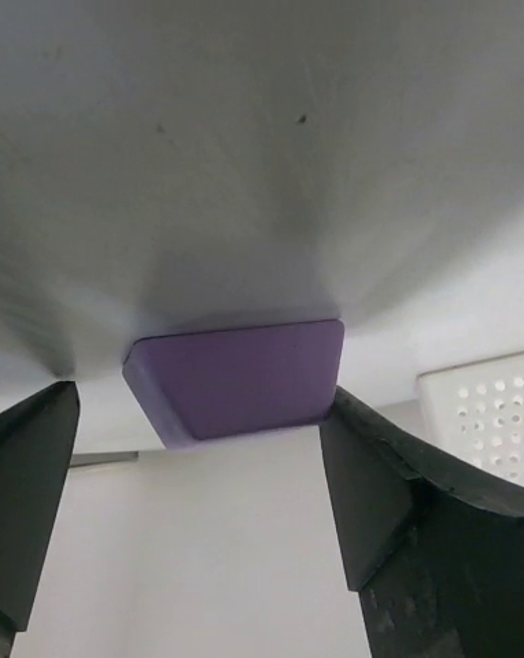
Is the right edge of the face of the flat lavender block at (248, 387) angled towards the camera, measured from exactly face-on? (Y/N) N
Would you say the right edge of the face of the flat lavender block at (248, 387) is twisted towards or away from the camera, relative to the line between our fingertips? away
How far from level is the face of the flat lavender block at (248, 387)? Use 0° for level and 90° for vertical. 82 deg
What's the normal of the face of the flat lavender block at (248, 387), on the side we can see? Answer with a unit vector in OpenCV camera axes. x=0.33, y=-0.15, z=-0.93
